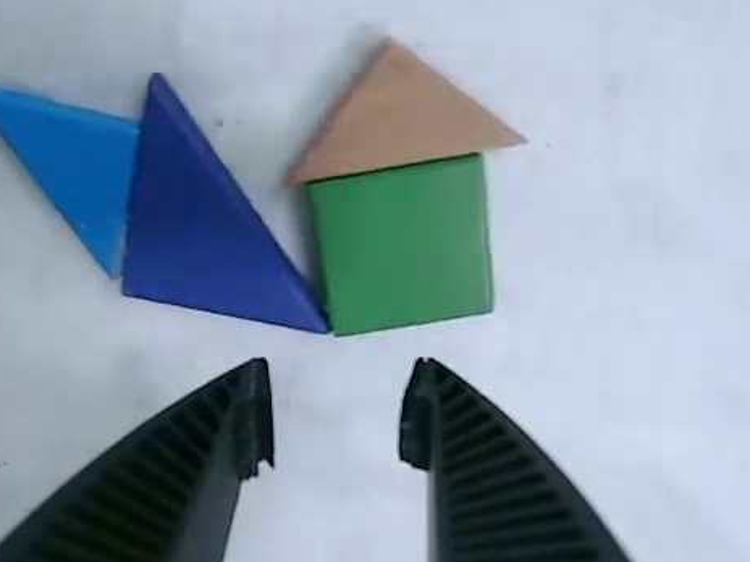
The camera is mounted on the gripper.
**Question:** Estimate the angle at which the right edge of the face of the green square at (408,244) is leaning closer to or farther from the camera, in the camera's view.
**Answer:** Farther from the camera by 6 degrees.

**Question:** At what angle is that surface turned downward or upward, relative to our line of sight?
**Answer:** Downward by 19 degrees.

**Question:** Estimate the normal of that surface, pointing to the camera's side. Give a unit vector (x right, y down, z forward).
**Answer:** [0.06, 0.37, -0.93]

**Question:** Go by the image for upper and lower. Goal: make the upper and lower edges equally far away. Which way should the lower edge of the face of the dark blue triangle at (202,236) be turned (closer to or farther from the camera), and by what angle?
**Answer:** Turn it closer to the camera by 19 degrees.

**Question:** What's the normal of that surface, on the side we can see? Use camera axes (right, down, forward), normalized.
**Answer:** [0.06, 0.37, -0.93]

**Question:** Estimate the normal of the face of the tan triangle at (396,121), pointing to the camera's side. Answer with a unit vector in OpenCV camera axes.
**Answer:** [0.04, 0.36, -0.93]

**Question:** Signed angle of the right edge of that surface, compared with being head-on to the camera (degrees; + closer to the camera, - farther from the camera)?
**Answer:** -4

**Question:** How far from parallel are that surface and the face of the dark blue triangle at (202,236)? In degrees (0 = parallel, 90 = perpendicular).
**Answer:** 1 degree.

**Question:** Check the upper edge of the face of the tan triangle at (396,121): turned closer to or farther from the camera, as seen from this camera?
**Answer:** Closer to the camera.

